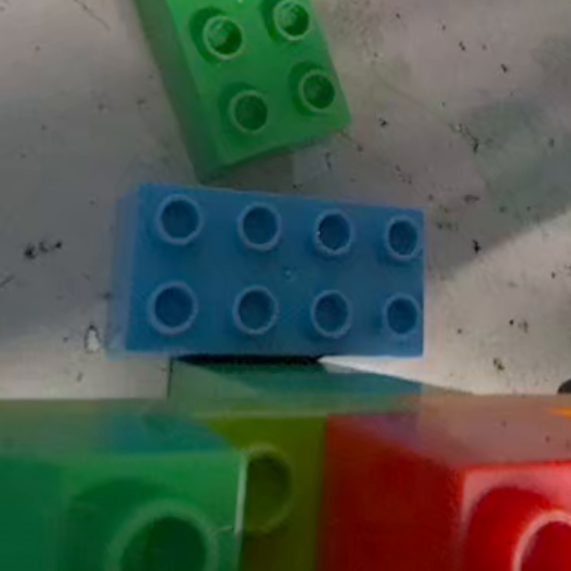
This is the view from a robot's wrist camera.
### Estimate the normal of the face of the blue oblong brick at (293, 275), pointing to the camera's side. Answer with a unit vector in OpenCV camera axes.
[0.28, -0.03, -0.96]

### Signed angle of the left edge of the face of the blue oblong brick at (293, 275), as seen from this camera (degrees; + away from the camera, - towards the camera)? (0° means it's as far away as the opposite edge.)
-16

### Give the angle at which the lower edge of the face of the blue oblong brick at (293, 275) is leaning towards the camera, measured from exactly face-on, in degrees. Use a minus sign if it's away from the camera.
2

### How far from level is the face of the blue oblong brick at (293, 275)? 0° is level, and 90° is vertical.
4°

